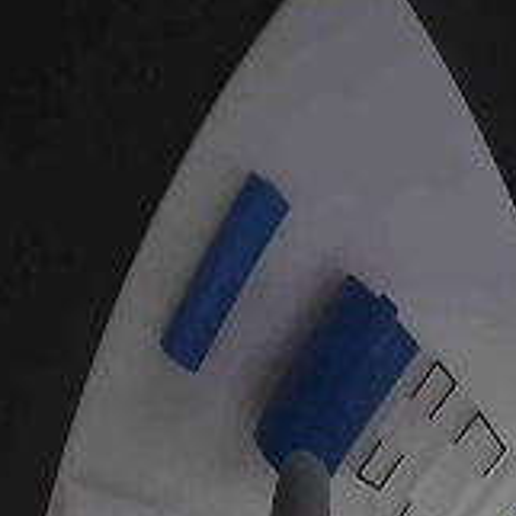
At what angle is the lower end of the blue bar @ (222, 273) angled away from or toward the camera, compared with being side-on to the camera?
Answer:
away by 6 degrees
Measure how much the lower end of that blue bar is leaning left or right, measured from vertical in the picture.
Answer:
left by 28 degrees
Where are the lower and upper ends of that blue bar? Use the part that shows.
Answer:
(178, 361) and (272, 186)
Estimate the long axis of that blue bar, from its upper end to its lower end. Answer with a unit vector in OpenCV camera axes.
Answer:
(-0.56, 0.82, 0.03)
